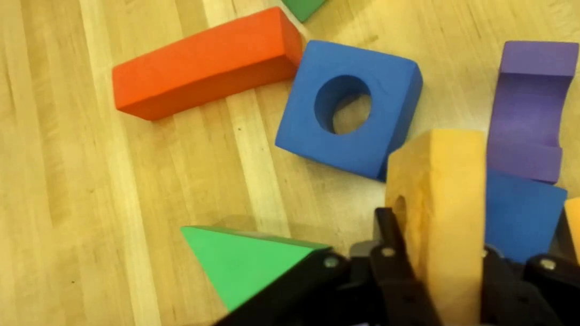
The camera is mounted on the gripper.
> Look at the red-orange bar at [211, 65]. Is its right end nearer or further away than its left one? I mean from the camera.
nearer
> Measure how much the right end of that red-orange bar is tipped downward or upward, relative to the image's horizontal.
20° up
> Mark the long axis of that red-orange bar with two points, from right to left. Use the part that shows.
[302, 32] and [112, 101]
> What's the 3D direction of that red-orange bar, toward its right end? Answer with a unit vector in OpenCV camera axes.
(0.88, -0.23, -0.41)
